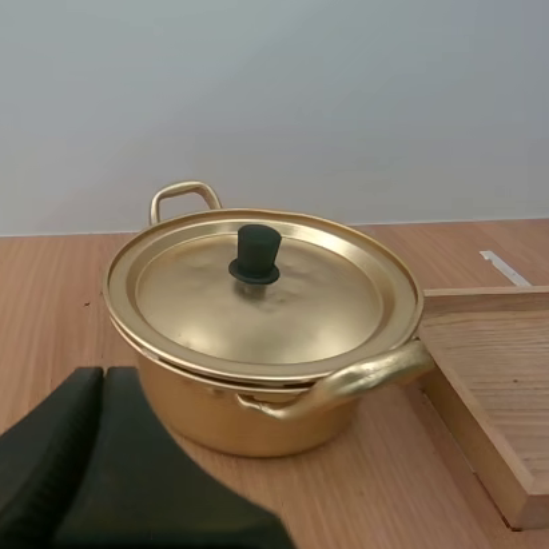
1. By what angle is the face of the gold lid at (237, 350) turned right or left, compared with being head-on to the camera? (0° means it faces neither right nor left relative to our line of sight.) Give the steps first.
Normal (right, down, forward): (0.06, -0.85, -0.52)
Result: 3° right
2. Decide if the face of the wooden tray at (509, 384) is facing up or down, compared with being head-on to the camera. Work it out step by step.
Normal (right, down, forward): (0.08, -0.85, -0.52)
Result: Up
